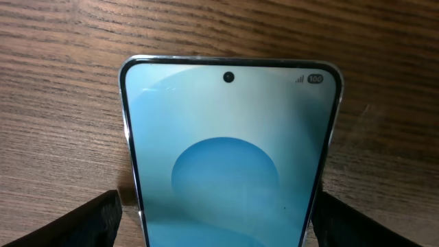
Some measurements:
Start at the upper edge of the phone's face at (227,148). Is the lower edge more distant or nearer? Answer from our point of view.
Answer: more distant
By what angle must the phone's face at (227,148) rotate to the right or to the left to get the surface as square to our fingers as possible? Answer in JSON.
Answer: {"turn": "right", "degrees": 1}
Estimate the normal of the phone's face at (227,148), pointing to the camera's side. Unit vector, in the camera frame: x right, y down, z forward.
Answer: [-0.02, 0.36, -0.93]
